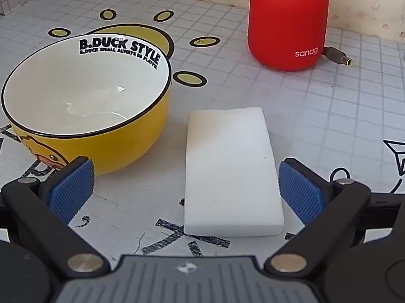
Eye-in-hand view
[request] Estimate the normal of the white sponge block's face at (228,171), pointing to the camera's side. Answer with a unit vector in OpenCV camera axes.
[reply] (-0.05, -0.63, -0.77)
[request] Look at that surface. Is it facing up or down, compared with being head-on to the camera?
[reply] up
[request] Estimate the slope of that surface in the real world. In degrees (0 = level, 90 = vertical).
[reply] 4 degrees
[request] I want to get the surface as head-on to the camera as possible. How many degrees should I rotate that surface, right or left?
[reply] 0 degrees
